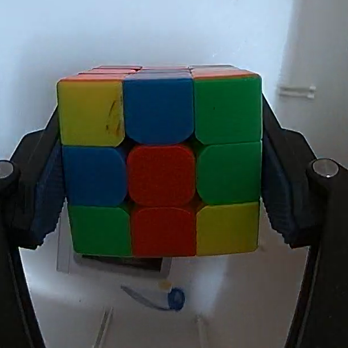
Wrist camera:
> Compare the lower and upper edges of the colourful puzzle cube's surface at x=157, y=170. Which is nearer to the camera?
Upper.
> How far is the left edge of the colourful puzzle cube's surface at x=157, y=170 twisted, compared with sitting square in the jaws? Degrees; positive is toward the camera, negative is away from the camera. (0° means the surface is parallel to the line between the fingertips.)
-2
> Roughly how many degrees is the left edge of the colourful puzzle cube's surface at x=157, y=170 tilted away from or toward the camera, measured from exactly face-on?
Away by 3 degrees.
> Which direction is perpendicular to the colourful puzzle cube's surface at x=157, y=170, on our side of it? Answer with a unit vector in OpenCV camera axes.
x=-0.01, y=0.35, z=-0.94
